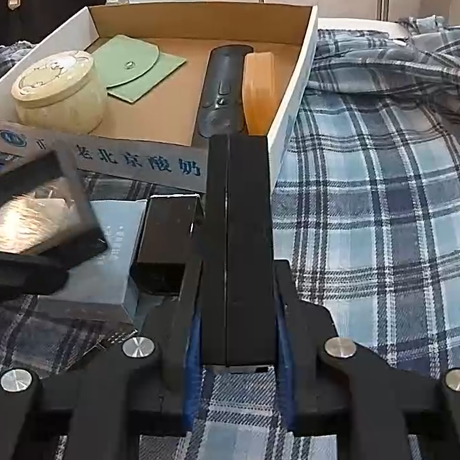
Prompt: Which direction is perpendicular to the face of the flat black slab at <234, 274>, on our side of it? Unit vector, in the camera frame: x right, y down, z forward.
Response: x=0.05, y=-0.50, z=-0.87

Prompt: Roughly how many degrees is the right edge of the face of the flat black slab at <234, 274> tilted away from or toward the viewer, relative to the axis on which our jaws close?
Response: 3° away.

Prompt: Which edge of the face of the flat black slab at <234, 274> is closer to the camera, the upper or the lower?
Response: Lower.

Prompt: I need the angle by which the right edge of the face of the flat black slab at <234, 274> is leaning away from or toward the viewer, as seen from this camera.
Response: 3° away.

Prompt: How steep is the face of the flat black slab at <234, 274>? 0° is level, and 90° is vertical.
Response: 12°.

